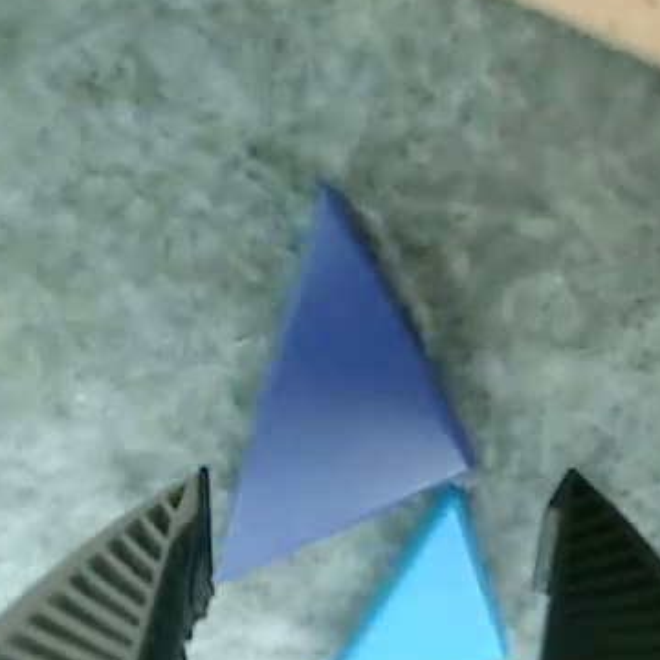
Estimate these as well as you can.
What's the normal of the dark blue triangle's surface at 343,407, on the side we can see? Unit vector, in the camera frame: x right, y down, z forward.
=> [-0.05, 0.24, -0.97]
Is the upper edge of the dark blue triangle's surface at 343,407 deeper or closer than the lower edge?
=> closer
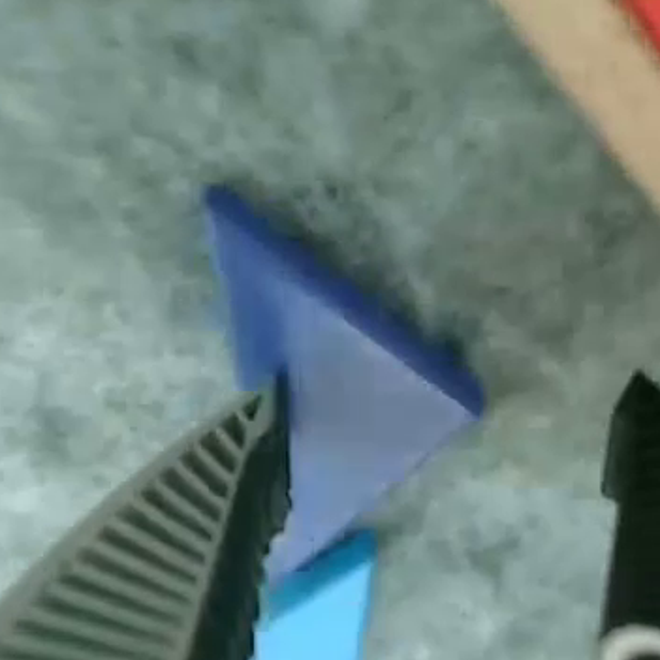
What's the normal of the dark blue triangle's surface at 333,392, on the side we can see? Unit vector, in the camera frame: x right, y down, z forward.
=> [-0.17, 0.56, -0.81]
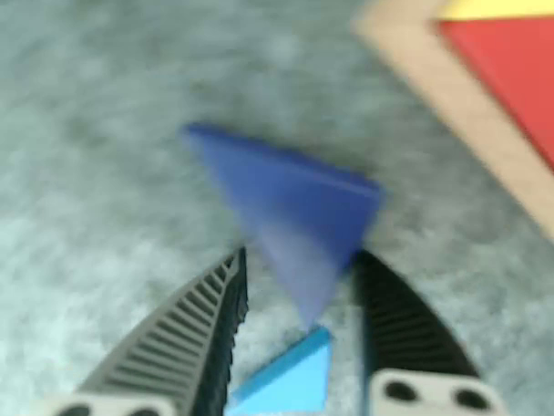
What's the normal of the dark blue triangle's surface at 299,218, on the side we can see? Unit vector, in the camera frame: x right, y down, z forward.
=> [0.00, 0.56, -0.83]
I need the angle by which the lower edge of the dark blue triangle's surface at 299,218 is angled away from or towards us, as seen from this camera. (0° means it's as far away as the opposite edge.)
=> 36° away
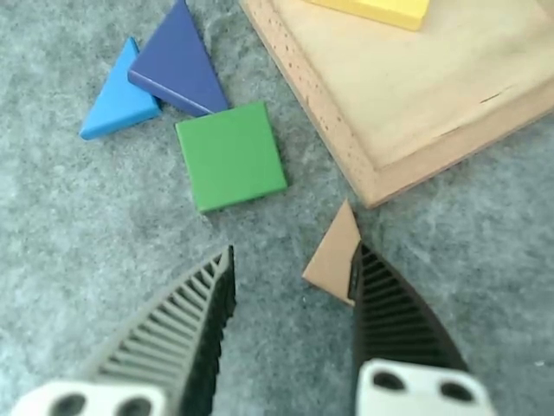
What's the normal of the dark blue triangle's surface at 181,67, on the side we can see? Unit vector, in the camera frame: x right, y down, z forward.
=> [0.08, -0.17, -0.98]
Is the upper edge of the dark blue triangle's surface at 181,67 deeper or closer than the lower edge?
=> deeper
